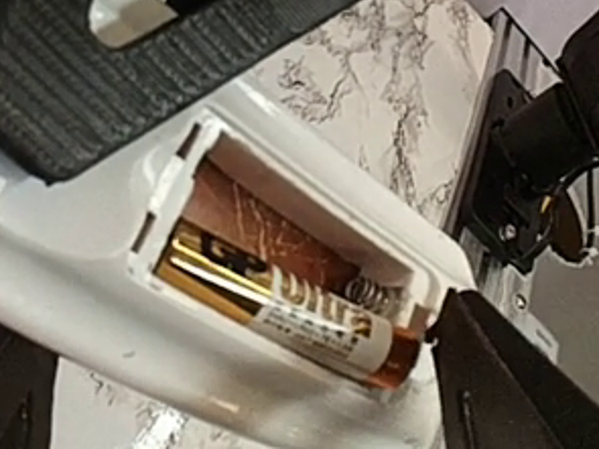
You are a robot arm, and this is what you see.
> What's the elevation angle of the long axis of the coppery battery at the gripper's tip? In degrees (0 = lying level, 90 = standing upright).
2 deg.
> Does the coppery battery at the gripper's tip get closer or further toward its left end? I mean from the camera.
Closer.
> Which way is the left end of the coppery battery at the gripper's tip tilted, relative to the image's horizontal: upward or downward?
Up.
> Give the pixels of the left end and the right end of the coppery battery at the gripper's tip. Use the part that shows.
column 165, row 243 and column 409, row 372
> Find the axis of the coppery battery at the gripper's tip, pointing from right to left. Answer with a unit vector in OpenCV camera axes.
x=-0.74, y=-0.47, z=-0.47
